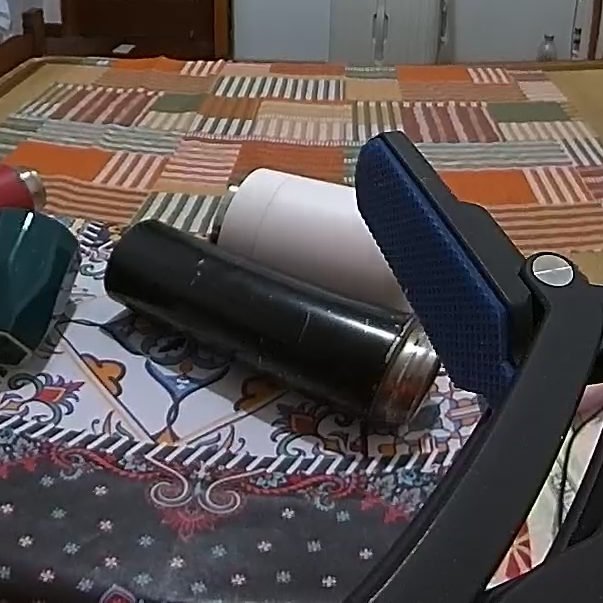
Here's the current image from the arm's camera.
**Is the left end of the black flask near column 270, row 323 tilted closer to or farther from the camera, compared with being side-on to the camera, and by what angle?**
23 deg farther

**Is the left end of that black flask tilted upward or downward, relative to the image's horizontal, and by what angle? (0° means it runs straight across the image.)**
24 deg up

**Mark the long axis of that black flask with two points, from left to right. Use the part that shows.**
column 115, row 245 and column 430, row 387

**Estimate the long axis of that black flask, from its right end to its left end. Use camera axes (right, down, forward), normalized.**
(-0.85, -0.39, 0.34)

